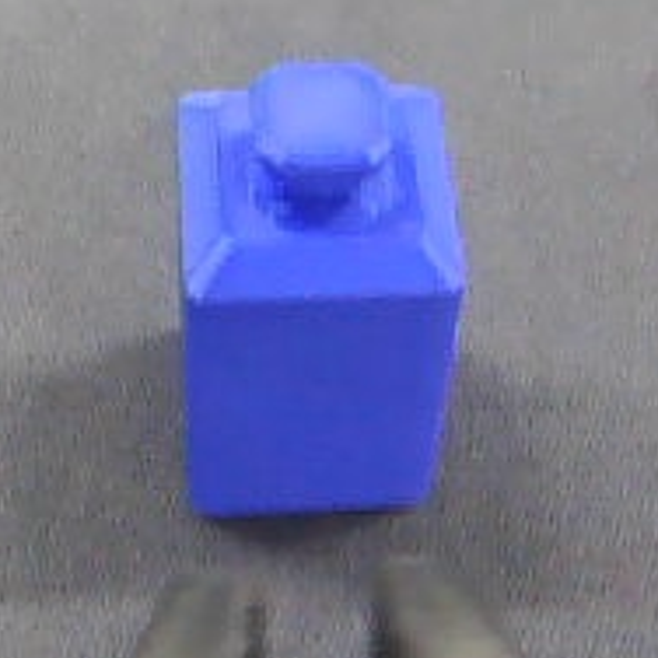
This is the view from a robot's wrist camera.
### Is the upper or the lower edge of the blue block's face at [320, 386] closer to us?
Upper.

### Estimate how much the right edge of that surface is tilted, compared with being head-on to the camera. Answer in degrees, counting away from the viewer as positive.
6

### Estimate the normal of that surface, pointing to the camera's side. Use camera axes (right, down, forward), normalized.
x=0.07, y=0.79, z=-0.61

